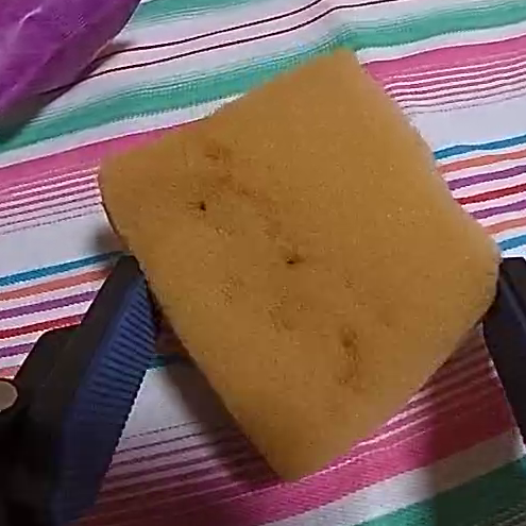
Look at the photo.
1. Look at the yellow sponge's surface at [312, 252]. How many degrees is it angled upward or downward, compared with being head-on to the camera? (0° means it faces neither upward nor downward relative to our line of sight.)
Upward by 16 degrees
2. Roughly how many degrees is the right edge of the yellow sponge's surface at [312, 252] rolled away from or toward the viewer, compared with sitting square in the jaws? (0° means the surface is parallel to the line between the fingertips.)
Toward the viewer by 4 degrees
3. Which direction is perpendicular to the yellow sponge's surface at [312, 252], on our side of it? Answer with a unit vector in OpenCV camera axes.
(-0.15, -0.25, -0.96)
